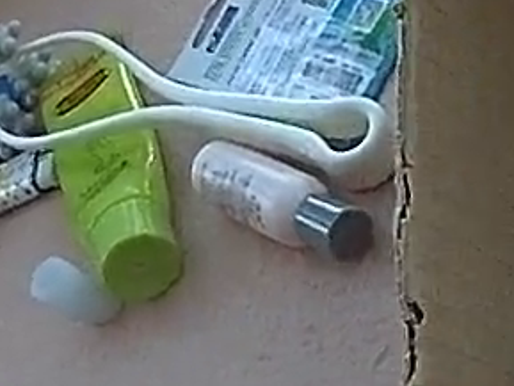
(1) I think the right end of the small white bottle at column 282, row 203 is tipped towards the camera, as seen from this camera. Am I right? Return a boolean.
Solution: true
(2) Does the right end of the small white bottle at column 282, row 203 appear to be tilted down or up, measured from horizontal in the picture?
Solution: down
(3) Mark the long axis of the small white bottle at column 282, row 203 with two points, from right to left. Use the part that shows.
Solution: column 369, row 248 and column 195, row 157
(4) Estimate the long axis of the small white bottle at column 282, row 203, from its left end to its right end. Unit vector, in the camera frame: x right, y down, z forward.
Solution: x=0.60, y=0.32, z=-0.74
